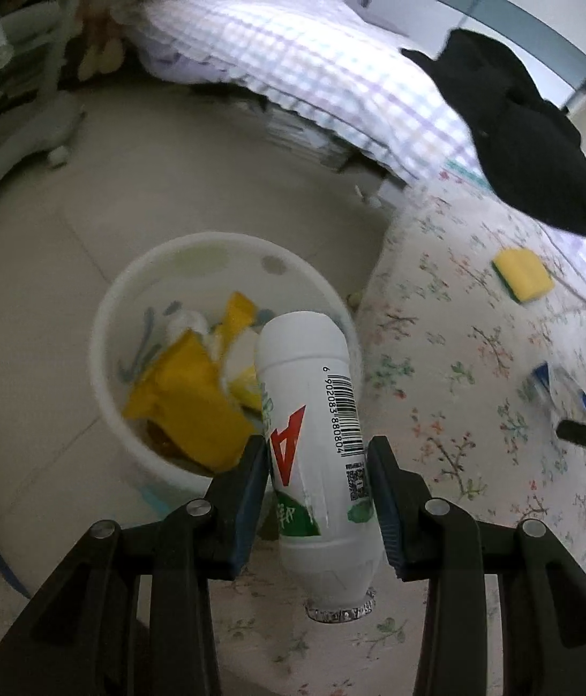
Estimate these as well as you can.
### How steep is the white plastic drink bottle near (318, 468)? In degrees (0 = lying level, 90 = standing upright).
3°

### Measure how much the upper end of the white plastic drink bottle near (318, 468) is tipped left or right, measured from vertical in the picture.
10° left

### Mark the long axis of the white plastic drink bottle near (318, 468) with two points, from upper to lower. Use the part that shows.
(293, 311) and (346, 622)

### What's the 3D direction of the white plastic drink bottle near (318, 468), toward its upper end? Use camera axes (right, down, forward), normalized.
[-0.14, -0.93, 0.35]

